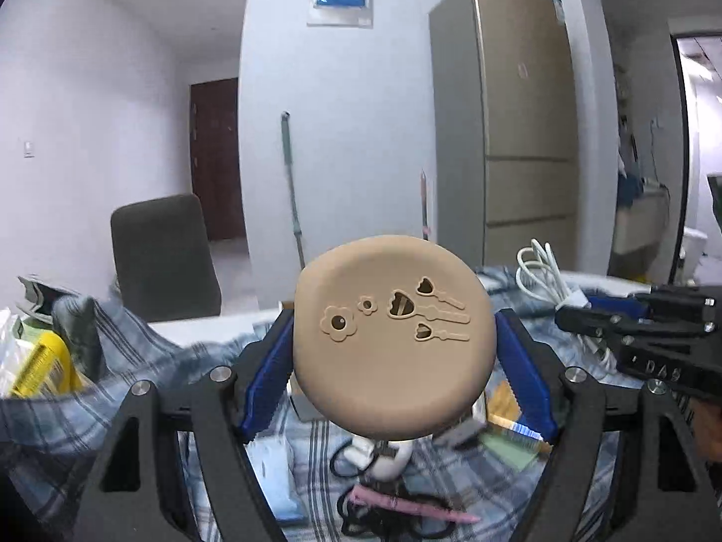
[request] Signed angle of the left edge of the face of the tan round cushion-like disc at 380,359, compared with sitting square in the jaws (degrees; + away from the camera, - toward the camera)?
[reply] -4
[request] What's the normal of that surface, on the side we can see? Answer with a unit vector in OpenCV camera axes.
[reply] (-0.03, -0.41, -0.91)
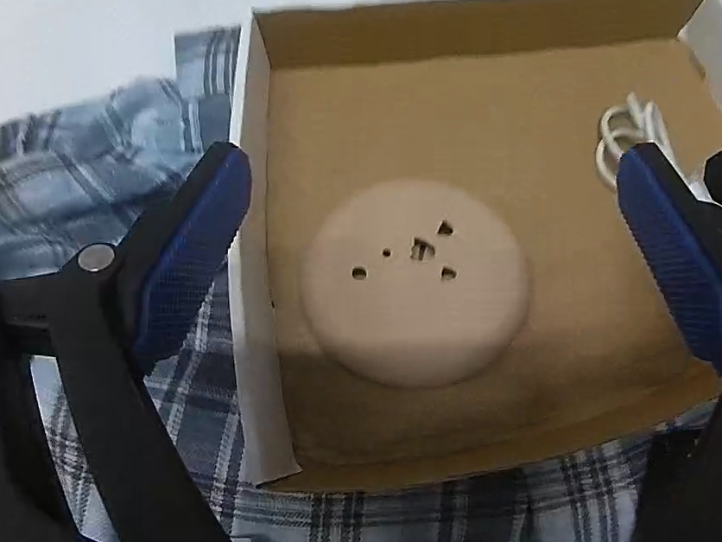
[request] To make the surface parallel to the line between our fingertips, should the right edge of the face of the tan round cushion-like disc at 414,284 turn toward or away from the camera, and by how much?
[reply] Turn it 5 deg toward the camera.
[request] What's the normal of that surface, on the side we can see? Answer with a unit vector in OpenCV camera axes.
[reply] (-0.01, -0.27, -0.96)
